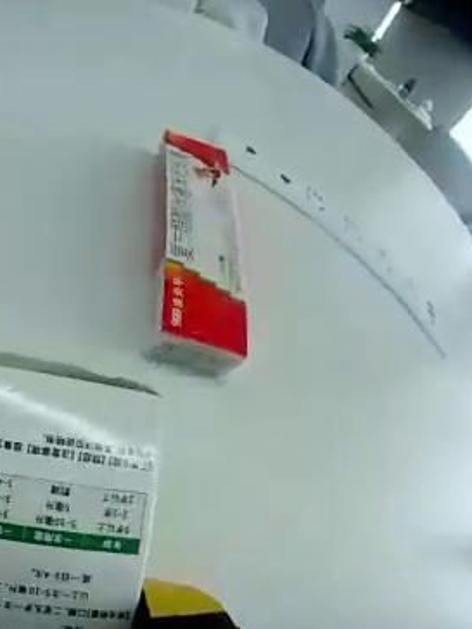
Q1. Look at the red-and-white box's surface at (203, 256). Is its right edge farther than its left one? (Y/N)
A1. Y

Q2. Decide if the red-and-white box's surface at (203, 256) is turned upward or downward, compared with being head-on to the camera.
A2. upward

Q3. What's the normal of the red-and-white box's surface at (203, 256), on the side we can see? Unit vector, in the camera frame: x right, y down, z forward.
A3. x=0.54, y=-0.43, z=-0.72

